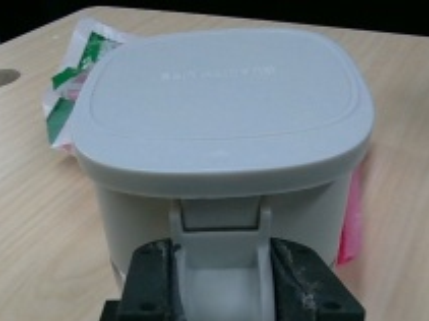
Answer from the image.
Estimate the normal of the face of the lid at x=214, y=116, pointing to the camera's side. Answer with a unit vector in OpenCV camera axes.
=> (0.00, -0.80, -0.61)
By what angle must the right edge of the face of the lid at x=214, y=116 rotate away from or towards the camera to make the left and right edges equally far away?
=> 0 degrees
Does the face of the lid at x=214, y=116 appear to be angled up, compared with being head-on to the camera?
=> yes
